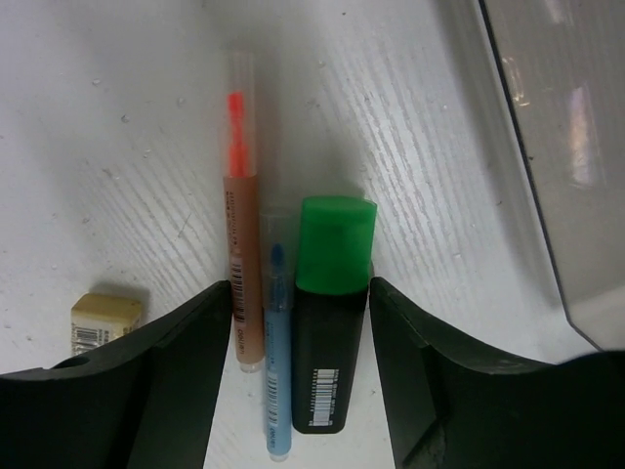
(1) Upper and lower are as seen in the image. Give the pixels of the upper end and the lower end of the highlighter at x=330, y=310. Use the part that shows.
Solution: x=341, y=196 and x=318, y=435
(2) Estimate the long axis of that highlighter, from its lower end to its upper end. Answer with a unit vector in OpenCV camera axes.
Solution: (0.07, -0.94, -0.34)
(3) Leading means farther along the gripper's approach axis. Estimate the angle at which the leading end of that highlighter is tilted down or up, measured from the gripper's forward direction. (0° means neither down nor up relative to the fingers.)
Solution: up by 60 deg
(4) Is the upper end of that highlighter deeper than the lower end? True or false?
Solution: false
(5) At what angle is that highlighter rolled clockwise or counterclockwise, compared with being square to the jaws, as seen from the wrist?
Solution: clockwise by 5 deg
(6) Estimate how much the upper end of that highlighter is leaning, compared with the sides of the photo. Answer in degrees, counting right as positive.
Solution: 6
